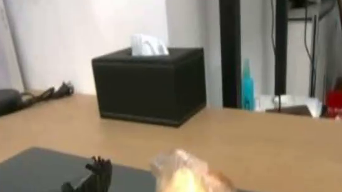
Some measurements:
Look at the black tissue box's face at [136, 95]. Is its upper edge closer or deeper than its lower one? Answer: Closer.
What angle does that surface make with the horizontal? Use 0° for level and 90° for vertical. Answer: 90 degrees.
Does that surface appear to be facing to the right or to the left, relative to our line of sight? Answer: Left.
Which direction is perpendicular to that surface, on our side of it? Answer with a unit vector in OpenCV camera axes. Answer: (-0.53, 0.27, -0.81)
